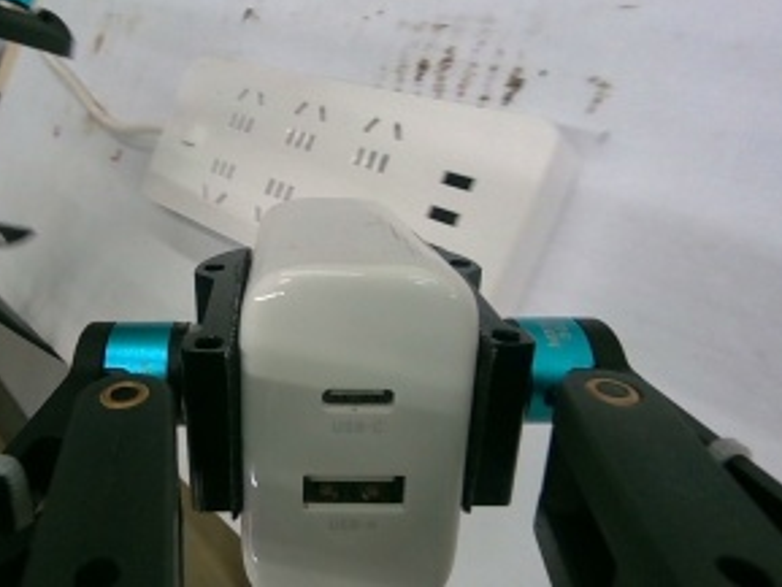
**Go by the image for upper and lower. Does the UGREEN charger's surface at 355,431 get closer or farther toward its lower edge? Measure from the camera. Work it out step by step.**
Normal (right, down, forward): (0.18, 0.30, -0.94)
Result: Farther

